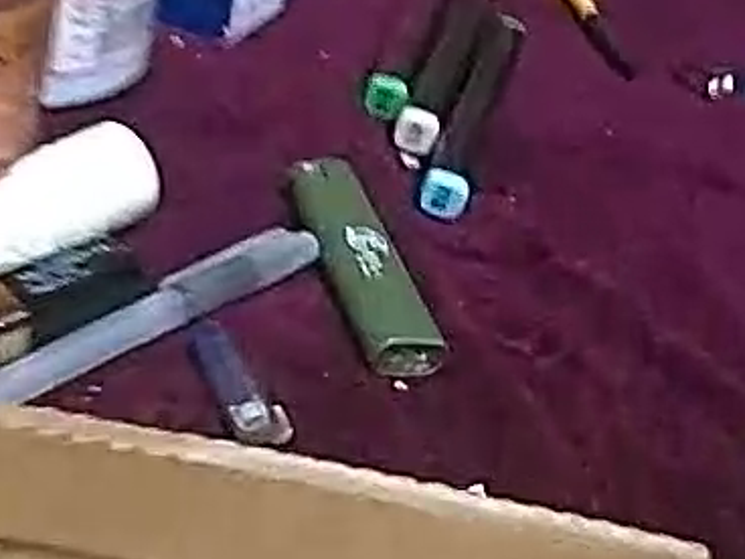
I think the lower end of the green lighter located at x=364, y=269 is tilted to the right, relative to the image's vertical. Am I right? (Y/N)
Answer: Y
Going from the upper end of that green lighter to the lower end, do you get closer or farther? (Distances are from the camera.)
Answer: Closer.
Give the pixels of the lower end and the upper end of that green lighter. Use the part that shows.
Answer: x=419, y=381 and x=309, y=158
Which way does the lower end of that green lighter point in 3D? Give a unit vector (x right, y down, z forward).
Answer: (0.32, 0.65, -0.69)
